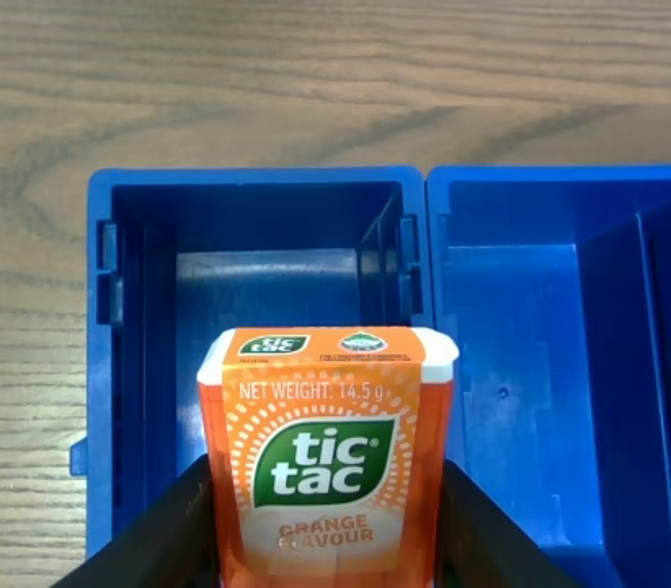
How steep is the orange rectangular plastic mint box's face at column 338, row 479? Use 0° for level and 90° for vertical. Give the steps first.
Normal (right, down, forward): [0.03, 0.27, -0.96]
Up: [0.08, -0.15, -0.99]
Result: 24 degrees
